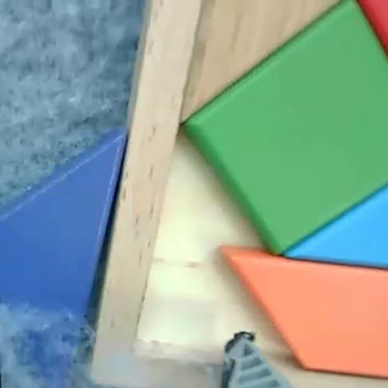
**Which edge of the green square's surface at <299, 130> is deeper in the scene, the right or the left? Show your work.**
Normal (right, down, forward): [0.25, 0.20, -0.95]
Result: the right edge

